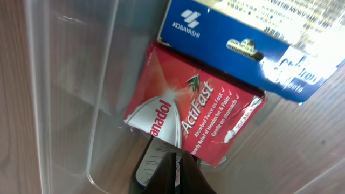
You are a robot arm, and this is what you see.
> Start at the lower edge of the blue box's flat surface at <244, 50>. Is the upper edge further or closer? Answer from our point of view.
closer
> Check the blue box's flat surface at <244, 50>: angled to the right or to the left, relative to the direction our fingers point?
left
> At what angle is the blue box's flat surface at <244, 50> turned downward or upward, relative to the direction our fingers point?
down by 1°
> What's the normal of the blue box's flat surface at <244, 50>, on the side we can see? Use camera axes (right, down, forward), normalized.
[-0.22, 0.44, -0.87]
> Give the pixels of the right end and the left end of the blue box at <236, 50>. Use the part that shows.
<319, 90> and <164, 17>
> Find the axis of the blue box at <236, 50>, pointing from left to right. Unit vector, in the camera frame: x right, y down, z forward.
[0.90, 0.43, -0.02]
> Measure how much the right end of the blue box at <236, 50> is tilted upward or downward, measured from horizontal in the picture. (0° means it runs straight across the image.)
down by 25°
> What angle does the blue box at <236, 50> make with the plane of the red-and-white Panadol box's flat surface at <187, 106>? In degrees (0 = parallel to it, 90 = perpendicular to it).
3°
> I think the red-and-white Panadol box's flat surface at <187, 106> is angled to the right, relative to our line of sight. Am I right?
no
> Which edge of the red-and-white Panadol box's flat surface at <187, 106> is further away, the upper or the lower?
lower
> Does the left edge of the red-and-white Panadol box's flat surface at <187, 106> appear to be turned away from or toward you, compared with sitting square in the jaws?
away
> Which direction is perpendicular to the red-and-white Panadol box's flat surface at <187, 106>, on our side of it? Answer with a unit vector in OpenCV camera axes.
[-0.24, 0.36, -0.90]
